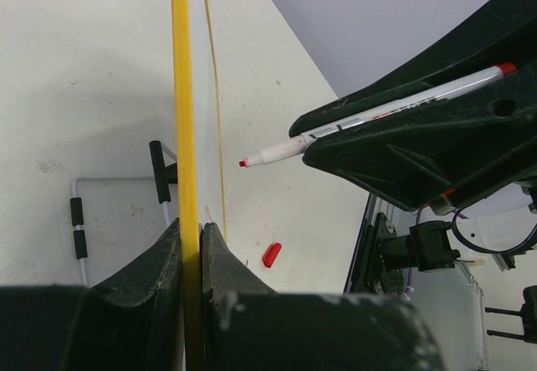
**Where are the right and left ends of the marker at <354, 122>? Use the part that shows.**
<514, 64> and <239, 164>

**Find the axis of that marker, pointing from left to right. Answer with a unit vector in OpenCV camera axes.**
(0.94, -0.34, 0.10)

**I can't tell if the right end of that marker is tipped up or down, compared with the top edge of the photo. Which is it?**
Up

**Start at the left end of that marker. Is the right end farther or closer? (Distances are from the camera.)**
Farther

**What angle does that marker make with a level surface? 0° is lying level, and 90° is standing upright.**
47°

